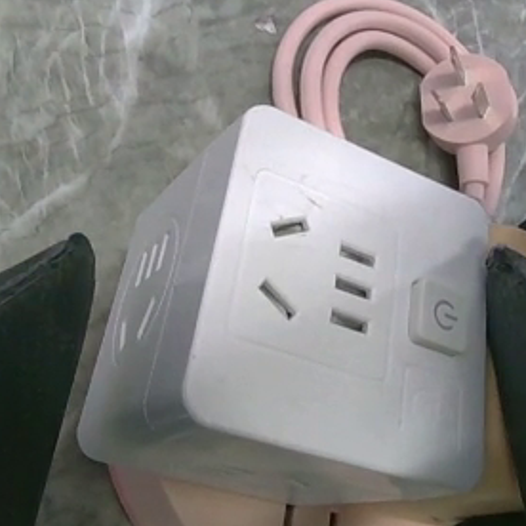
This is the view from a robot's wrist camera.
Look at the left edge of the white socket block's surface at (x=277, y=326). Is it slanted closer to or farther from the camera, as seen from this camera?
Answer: closer
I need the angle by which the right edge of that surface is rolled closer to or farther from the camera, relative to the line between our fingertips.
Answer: 30° farther
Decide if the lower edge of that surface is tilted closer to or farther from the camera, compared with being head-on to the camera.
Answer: closer
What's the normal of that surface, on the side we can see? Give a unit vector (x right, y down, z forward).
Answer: x=0.44, y=-0.28, z=-0.85
